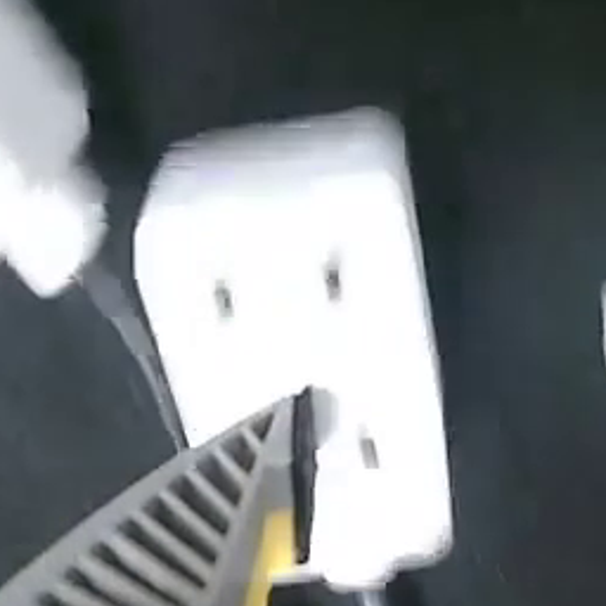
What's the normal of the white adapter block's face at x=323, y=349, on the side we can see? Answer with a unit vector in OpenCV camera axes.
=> (-0.06, 0.48, -0.87)
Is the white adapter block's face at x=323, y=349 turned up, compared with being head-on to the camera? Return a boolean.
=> False
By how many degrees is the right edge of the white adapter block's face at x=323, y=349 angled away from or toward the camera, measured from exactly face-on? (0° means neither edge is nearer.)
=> 3 deg toward
